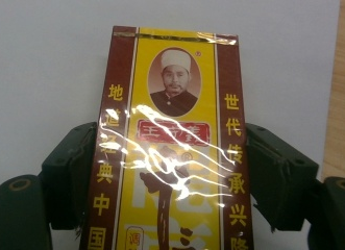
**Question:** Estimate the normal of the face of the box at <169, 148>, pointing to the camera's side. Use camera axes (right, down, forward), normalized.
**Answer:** (0.14, -0.33, -0.93)

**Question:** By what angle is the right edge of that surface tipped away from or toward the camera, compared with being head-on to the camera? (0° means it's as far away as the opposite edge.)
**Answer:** Away by 8°.

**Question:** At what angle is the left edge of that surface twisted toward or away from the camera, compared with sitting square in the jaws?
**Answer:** Toward by 2°.

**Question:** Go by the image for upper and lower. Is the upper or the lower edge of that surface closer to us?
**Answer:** Lower.

